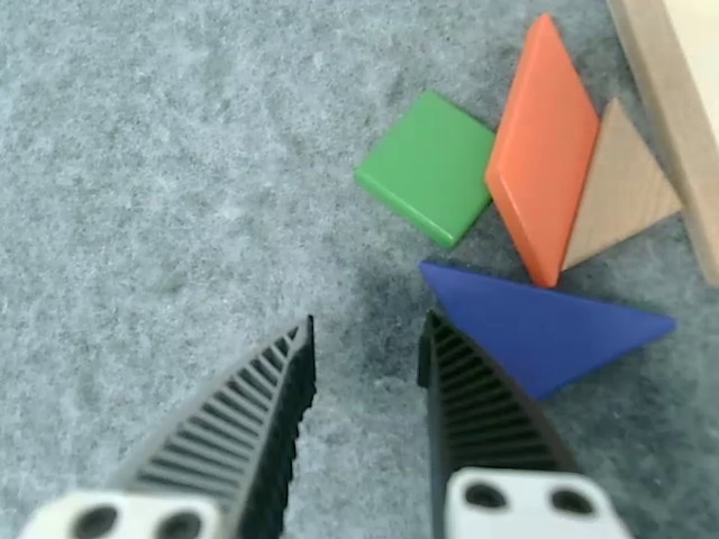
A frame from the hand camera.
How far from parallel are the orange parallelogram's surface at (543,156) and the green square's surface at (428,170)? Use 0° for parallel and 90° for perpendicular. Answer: 34 degrees
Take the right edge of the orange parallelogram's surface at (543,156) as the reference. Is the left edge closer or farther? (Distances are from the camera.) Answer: Closer
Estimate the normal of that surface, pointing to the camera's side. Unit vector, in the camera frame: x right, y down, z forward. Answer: (0.41, -0.02, -0.91)
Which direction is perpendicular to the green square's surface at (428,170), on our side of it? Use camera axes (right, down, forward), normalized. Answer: (-0.15, -0.18, -0.97)
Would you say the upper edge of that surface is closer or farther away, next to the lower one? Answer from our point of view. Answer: Farther away
